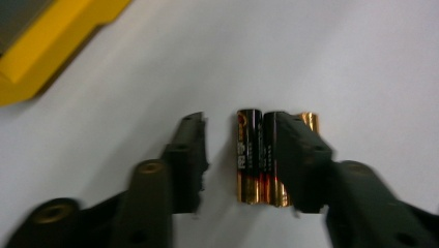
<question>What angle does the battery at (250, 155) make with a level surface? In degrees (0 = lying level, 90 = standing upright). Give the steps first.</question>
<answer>Ends: upper (251, 110); lower (249, 203)
Axis, lower to upper (right, down, forward): (0.04, -0.99, 0.14)
Up: (-0.02, -0.17, -0.98)
Result: 2 degrees</answer>
